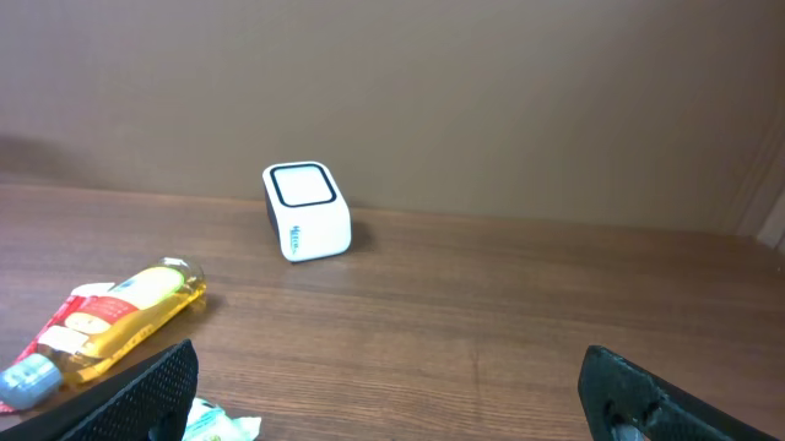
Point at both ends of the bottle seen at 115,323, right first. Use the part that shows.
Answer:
197,264 and 3,402
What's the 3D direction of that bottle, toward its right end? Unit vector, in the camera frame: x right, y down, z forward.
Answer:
x=0.36, y=-0.45, z=0.82
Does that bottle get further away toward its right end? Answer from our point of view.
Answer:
Yes.
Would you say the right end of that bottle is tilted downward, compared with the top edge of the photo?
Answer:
No.
